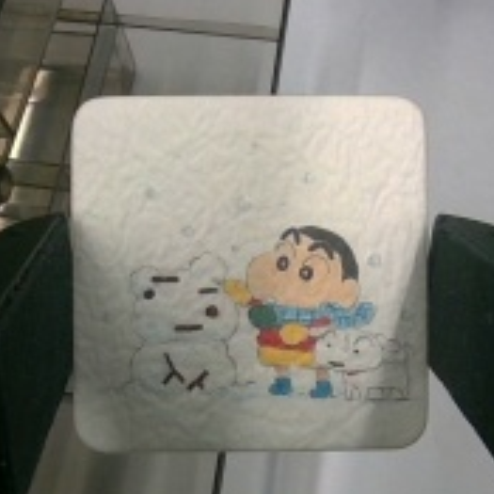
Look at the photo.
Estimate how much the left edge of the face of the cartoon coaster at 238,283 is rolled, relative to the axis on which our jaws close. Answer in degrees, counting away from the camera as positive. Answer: 1
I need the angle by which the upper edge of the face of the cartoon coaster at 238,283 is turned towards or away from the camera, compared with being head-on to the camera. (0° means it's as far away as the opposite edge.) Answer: 2 degrees away
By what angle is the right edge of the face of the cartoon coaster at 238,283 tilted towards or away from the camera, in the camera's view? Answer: 2 degrees away
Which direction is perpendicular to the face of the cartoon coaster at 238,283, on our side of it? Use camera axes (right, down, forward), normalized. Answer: (0.04, -0.09, -1.00)
